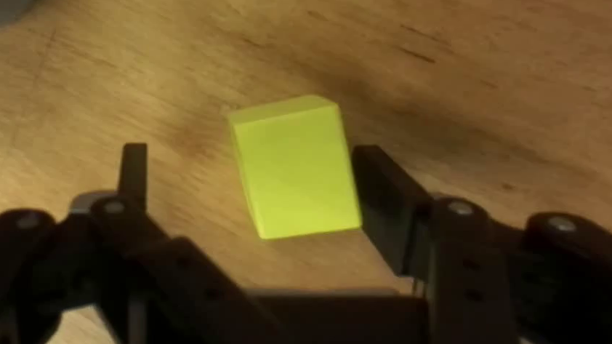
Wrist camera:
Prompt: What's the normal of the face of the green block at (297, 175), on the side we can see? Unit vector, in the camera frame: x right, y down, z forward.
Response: (0.03, 0.35, -0.94)

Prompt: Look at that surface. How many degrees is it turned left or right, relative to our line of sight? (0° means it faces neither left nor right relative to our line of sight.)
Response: right by 1°

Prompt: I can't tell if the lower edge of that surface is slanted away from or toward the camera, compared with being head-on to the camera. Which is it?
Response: away

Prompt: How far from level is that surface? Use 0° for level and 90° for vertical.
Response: 4°

